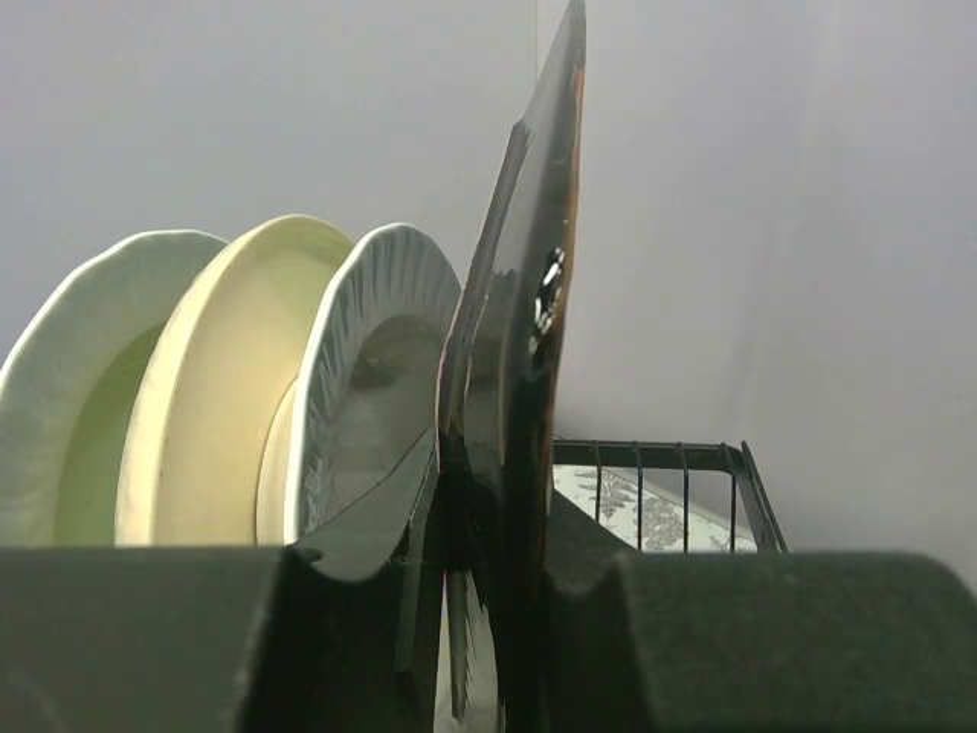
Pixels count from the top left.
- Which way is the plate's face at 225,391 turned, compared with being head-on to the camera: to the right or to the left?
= right
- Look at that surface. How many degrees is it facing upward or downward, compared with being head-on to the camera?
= 4° up
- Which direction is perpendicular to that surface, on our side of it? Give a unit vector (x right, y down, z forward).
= [0.98, -0.05, -0.17]
